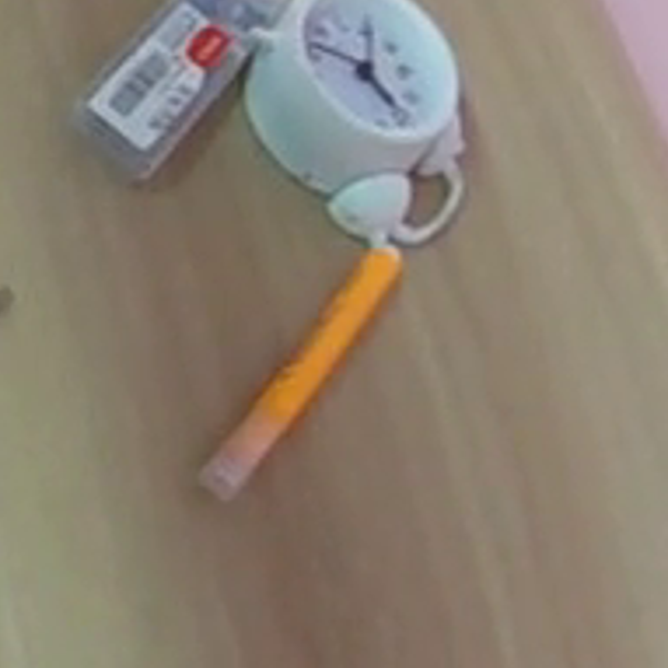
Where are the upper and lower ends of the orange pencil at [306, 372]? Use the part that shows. [395, 248] and [211, 493]
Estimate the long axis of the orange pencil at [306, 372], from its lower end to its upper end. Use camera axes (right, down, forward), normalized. (0.47, -0.64, 0.61)
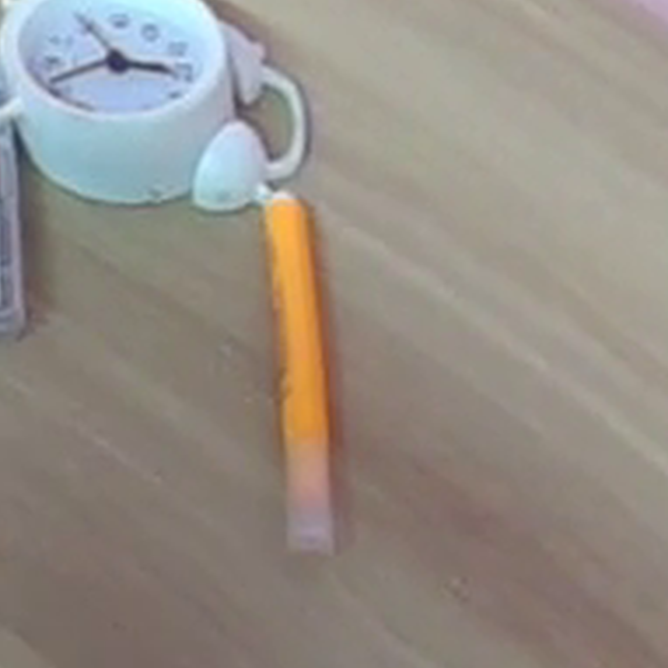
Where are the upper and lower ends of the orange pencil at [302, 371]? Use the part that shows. [284, 194] and [311, 551]
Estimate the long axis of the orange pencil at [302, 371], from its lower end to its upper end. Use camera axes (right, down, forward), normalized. (-0.04, -0.84, 0.54)
